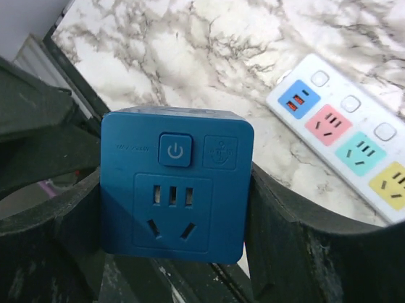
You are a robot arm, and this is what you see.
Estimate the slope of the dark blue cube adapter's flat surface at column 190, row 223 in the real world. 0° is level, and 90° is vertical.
28 deg.
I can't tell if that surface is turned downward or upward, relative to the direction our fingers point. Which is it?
Up.
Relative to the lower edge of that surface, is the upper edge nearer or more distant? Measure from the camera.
Nearer.
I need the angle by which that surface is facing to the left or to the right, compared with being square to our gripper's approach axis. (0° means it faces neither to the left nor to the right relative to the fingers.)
1 deg left.
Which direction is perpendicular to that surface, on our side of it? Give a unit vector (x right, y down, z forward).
(0.01, 0.15, -0.99)
